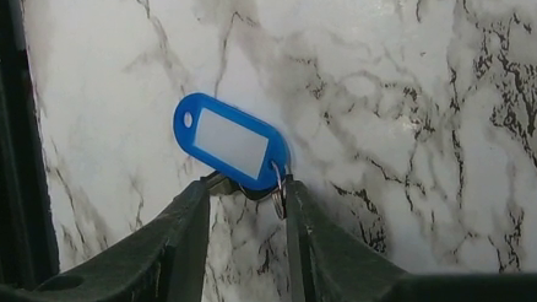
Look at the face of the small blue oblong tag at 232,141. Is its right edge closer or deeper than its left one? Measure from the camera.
Closer
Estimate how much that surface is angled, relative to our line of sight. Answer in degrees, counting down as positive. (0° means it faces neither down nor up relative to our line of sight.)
4
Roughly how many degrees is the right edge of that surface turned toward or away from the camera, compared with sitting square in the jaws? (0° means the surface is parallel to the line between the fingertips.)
Toward the camera by 33°
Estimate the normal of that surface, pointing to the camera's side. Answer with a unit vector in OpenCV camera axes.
[-0.54, 0.07, -0.84]
